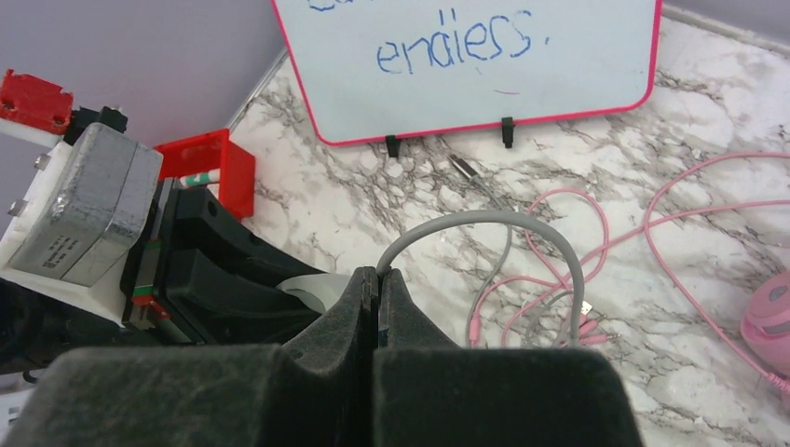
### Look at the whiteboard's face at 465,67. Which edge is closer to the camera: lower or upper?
the upper edge

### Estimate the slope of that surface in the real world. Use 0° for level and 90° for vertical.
48 degrees

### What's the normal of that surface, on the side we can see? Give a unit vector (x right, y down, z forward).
x=-0.26, y=0.54, z=-0.80

